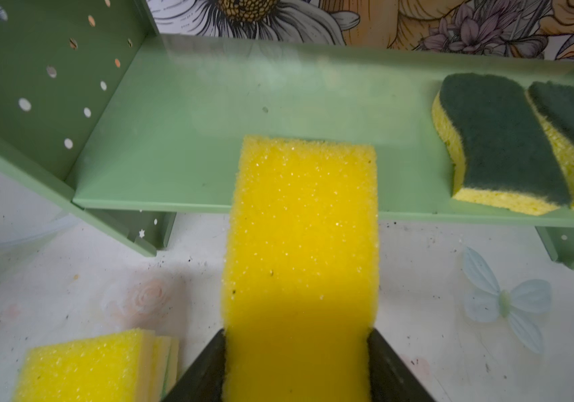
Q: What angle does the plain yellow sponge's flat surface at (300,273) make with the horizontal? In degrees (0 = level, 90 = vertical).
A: 10°
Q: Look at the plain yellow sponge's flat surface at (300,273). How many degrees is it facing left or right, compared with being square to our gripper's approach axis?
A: 2° left
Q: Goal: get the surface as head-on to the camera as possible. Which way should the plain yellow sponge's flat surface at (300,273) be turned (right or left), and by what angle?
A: 0°
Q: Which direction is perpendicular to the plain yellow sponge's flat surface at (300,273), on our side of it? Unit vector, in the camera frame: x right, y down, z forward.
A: x=-0.06, y=-0.35, z=-0.93
